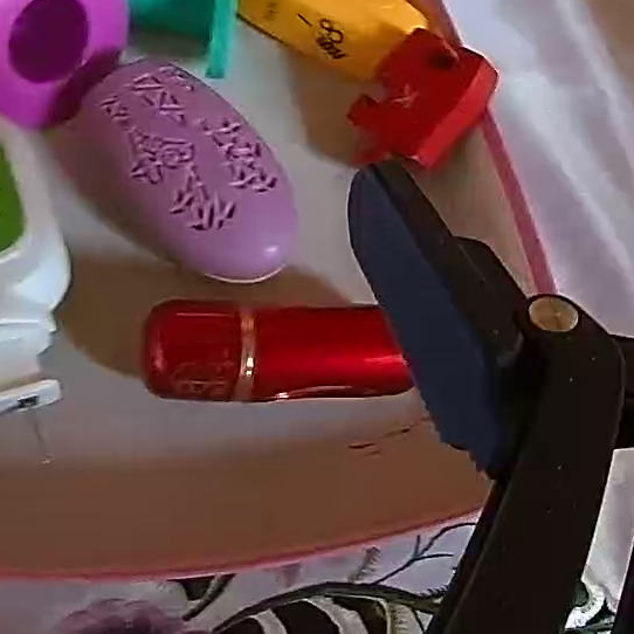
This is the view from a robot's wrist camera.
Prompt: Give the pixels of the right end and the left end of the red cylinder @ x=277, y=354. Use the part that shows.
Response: x=413, y=352 and x=141, y=348

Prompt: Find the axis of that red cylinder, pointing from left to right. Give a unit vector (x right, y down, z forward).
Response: x=0.96, y=0.04, z=0.28

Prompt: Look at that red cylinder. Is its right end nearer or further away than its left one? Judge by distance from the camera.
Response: Further away.

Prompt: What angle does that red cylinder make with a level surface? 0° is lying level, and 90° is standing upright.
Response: 0°.

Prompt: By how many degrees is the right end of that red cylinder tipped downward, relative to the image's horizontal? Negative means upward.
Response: 1

